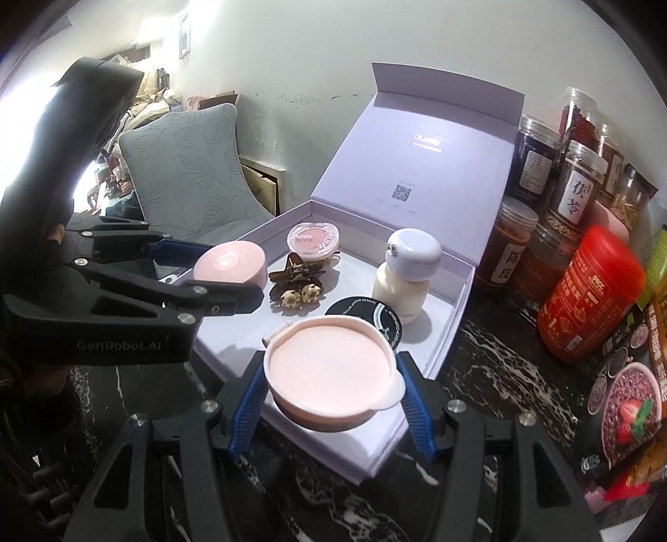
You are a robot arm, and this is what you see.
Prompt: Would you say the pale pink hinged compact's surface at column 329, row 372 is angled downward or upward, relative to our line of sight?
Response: upward

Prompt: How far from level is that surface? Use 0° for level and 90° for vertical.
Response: 8 degrees

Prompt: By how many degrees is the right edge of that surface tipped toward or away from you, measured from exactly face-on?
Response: away from me by 2 degrees

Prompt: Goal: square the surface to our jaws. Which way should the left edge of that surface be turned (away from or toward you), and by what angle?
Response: turn it away from me by 2 degrees

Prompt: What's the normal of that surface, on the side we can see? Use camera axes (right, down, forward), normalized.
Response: (0.04, -0.83, -0.55)

